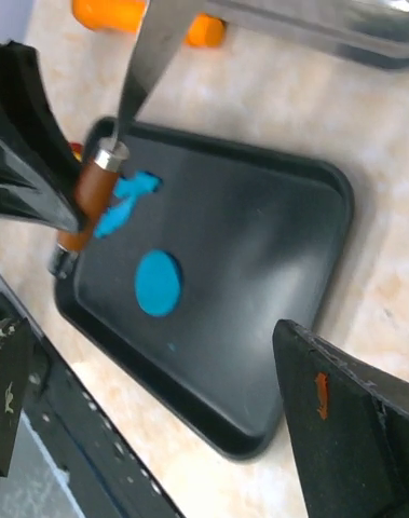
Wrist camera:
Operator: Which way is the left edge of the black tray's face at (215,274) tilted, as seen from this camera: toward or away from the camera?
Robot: away
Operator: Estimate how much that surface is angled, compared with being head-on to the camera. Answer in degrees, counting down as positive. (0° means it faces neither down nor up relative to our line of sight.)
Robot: -3
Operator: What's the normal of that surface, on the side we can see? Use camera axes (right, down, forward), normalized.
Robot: [-0.67, -0.06, -0.74]
